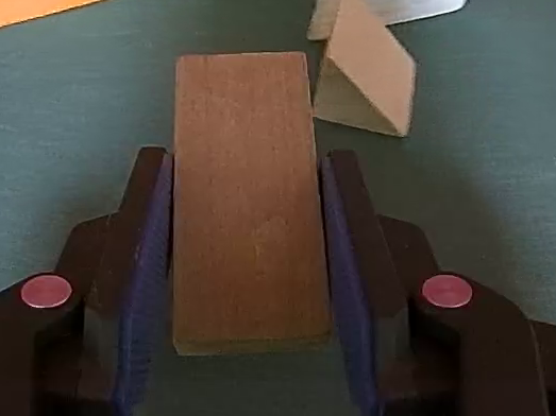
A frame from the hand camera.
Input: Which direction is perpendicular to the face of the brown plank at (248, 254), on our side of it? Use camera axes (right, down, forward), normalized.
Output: [0.10, -0.29, -0.95]
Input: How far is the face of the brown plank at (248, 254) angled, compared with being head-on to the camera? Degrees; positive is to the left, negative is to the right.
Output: -3
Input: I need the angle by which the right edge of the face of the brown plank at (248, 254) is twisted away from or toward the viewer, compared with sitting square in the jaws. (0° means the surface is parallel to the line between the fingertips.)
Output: 3° away.
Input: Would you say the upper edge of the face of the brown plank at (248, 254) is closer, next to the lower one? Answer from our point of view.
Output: No.
